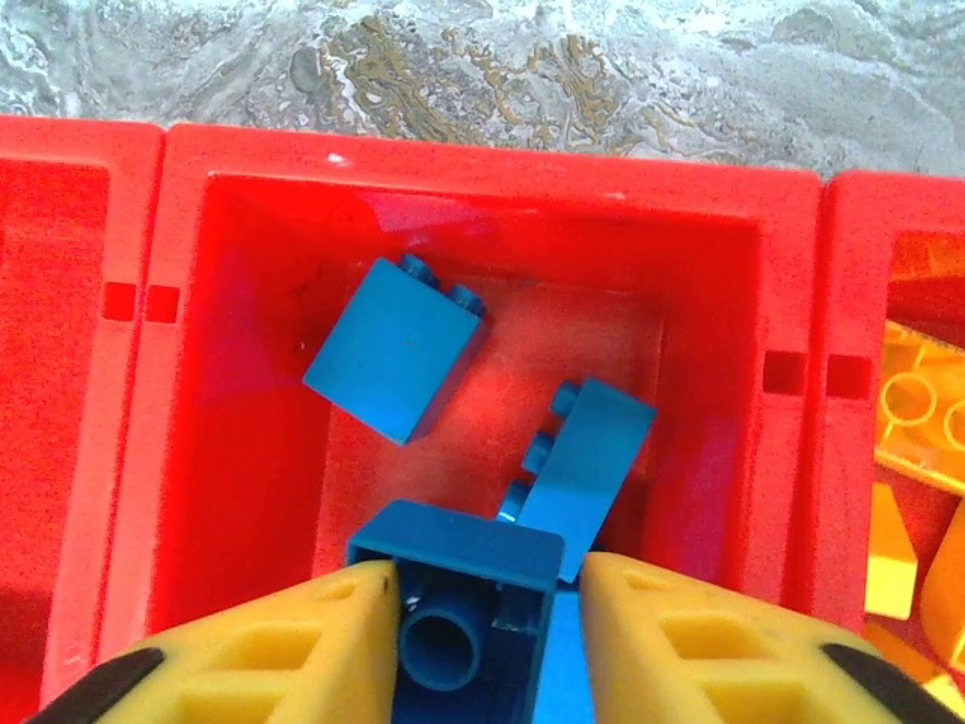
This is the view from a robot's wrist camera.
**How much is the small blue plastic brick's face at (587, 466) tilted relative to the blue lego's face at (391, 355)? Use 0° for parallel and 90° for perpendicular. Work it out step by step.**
Normal (right, down, forward): [-0.12, -0.04, -0.99]
Other normal: [-0.06, -0.05, -1.00]
Result: 3°

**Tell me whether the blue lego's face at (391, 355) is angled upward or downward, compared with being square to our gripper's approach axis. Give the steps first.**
Normal (right, down, forward): [-0.06, -0.05, -1.00]
Fingers: [0.00, -0.43, 0.91]
Result: upward

